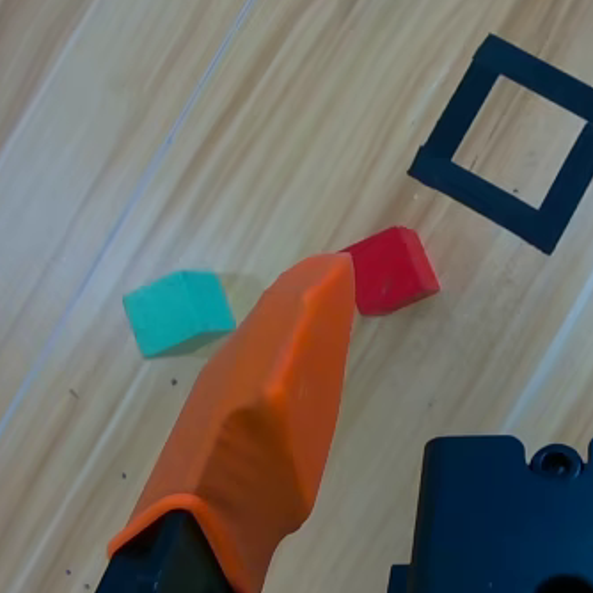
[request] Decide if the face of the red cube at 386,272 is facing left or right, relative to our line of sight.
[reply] left
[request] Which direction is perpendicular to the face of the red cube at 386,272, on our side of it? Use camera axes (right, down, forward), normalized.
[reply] x=-0.42, y=0.01, z=-0.91
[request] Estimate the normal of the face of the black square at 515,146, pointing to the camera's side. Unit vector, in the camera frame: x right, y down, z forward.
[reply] x=-0.41, y=-0.01, z=-0.91
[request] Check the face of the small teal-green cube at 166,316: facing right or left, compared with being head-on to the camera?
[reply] left
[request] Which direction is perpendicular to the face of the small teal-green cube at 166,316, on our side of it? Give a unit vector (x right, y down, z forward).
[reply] x=-0.41, y=-0.02, z=-0.91
